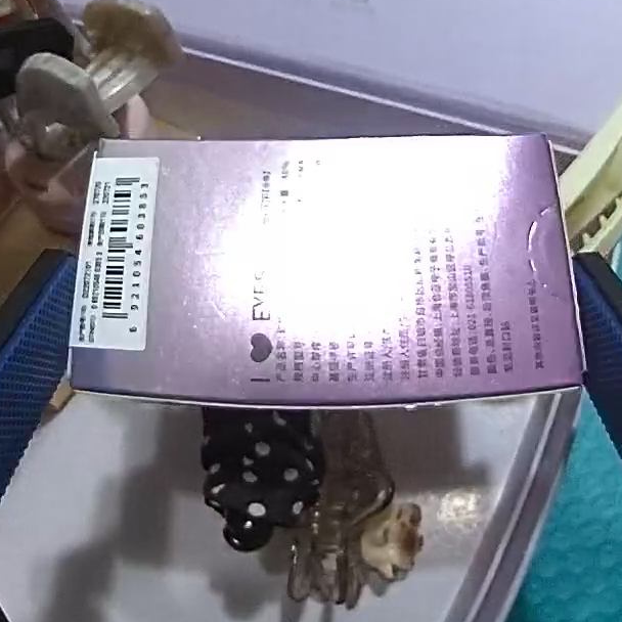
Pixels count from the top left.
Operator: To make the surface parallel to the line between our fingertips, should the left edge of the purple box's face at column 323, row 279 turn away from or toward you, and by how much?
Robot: Turn it toward me by 2 degrees.
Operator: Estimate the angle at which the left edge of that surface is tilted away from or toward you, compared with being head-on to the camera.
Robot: Away from me by 2 degrees.
